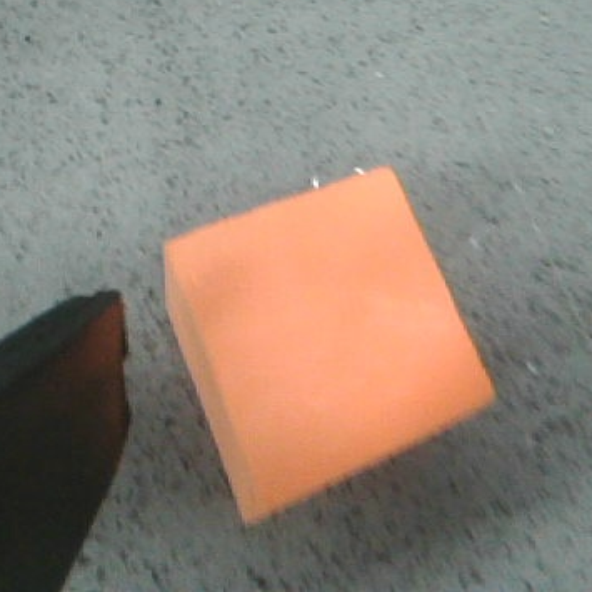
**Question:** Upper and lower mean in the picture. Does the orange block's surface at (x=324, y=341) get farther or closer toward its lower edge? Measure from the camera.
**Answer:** Closer

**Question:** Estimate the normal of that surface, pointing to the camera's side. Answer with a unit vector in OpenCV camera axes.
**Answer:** [0.09, -0.29, -0.95]

